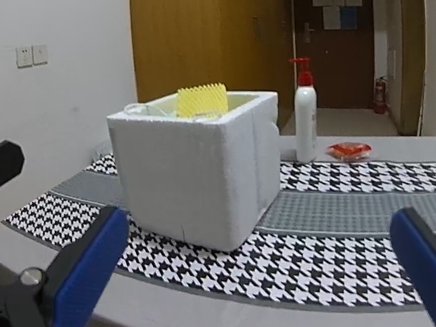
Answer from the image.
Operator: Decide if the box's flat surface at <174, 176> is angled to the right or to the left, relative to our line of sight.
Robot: left
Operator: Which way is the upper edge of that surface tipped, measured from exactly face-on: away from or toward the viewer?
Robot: toward
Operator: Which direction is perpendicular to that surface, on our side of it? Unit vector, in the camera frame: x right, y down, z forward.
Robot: [-0.47, 0.37, -0.80]
